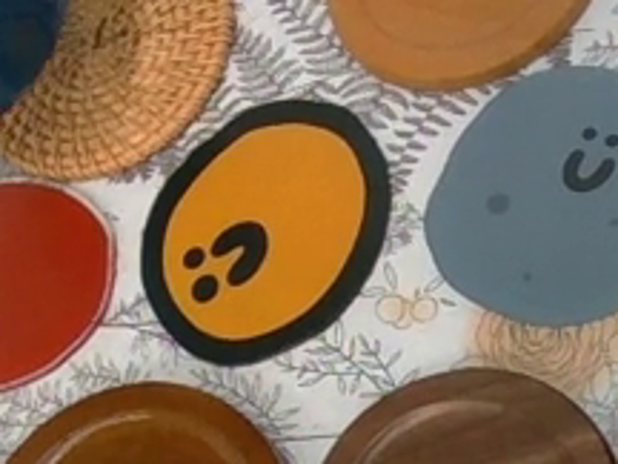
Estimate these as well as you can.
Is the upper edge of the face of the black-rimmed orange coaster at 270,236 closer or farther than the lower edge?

Farther

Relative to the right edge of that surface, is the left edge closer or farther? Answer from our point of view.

Farther

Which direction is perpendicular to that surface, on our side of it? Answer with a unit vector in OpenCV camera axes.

x=-0.36, y=-0.47, z=-0.81

